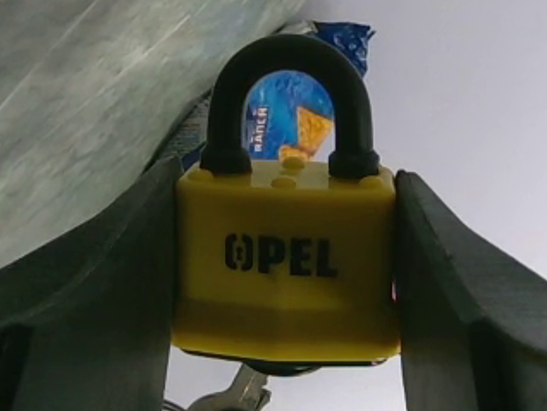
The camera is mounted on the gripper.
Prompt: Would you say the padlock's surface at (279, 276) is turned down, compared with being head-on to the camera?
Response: Yes

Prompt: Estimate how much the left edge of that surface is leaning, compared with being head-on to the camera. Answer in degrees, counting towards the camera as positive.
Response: -5

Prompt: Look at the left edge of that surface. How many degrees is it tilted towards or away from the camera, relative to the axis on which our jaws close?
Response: Away by 1 degree

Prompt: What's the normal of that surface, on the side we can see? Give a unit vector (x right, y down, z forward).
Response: x=-0.09, y=0.21, z=-0.97

